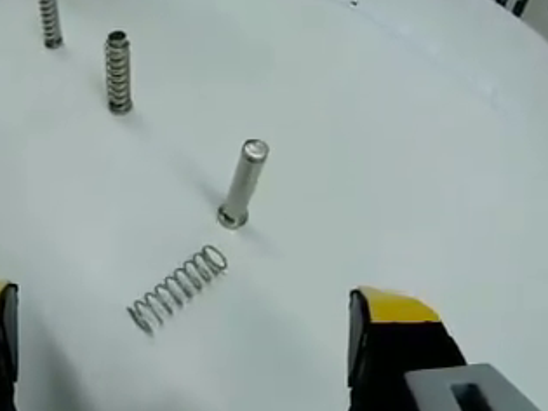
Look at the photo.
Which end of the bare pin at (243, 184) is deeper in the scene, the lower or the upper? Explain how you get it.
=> Ends: upper (259, 139); lower (227, 228)
Axis, lower to upper (right, down, forward): (0.27, -0.53, -0.81)
Result: The lower end
